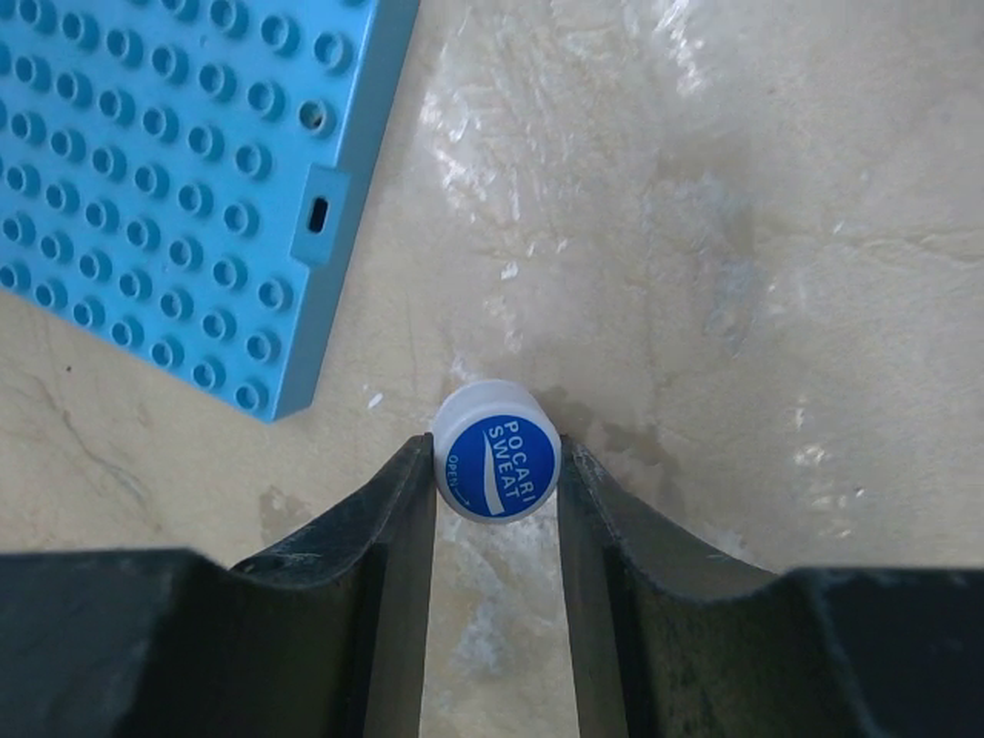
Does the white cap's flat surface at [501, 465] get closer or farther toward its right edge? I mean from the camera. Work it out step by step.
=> Normal (right, down, forward): (0.16, 0.24, -0.96)
Result: Farther.
